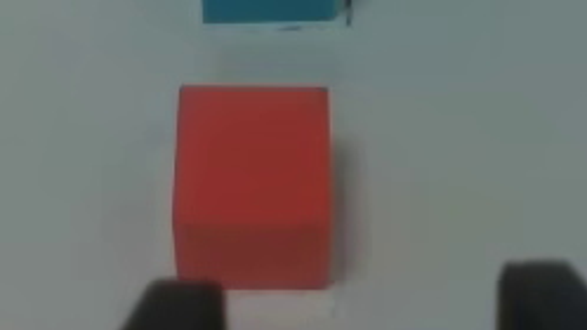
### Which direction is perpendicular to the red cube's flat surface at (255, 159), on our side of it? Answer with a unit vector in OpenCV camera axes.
x=0.04, y=-0.46, z=-0.89

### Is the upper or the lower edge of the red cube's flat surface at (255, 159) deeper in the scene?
upper

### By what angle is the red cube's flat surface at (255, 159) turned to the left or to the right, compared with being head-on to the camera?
right by 1°

